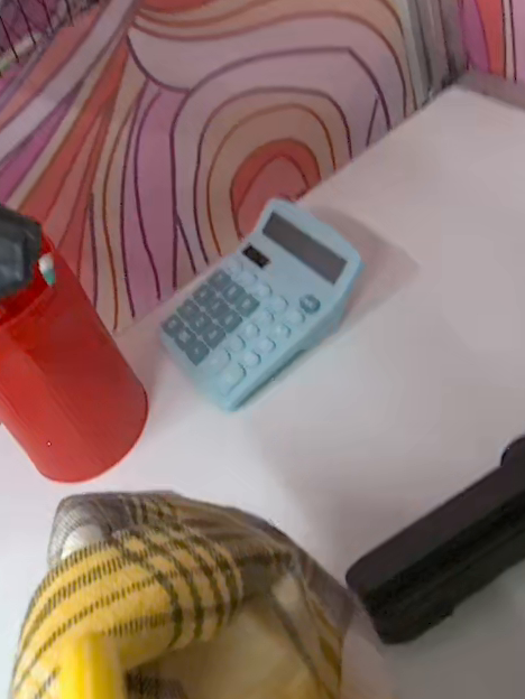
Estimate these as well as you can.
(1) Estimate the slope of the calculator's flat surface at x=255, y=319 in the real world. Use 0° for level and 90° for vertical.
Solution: 10°.
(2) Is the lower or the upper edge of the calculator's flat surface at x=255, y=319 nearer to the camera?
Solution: Lower.
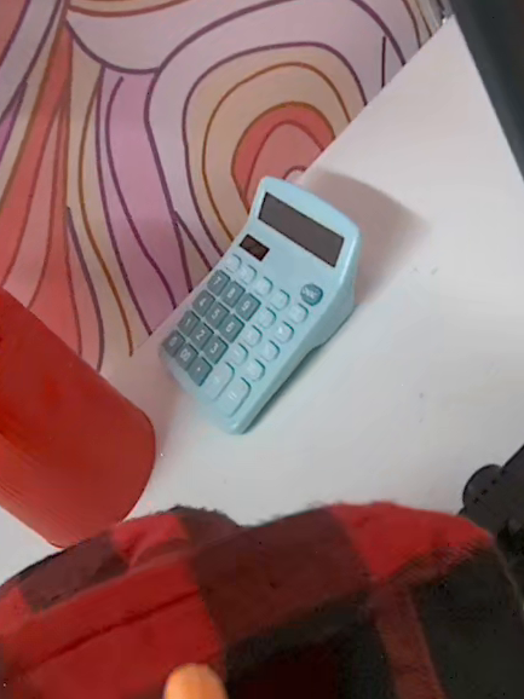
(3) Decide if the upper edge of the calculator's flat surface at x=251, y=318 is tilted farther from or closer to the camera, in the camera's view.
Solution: Farther.
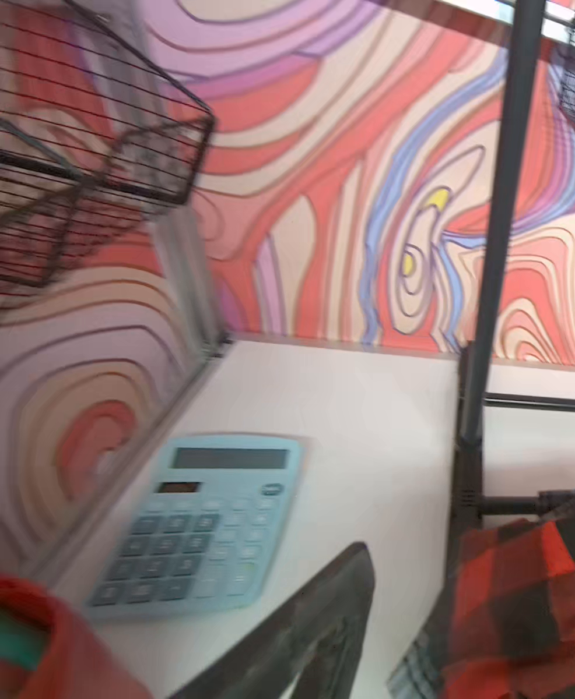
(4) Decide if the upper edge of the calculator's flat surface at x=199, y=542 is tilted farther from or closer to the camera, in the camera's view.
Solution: Farther.
